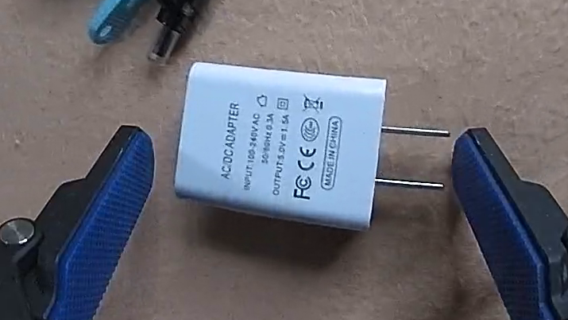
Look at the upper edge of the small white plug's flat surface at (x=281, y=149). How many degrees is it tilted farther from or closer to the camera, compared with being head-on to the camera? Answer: Closer to the camera by 1°
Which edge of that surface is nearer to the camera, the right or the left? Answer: The right edge
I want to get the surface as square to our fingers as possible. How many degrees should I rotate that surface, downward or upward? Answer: Turn it downward by 30°
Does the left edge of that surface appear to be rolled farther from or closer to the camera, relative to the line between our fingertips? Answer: Farther from the camera
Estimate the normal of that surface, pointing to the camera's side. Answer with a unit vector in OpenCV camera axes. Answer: x=-0.19, y=0.04, z=-0.98
